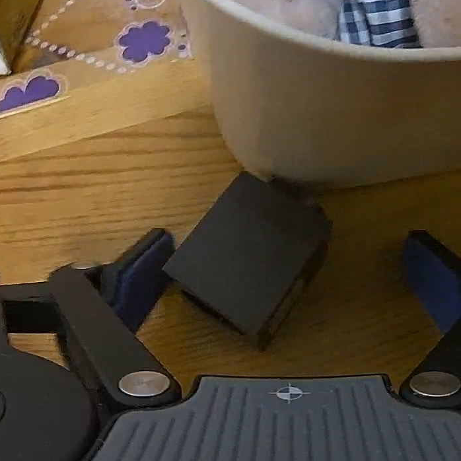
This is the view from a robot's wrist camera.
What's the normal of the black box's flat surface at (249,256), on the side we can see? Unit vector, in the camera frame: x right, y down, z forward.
(-0.11, -0.34, -0.93)
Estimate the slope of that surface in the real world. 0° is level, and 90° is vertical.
2°
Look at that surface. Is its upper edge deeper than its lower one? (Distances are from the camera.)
yes
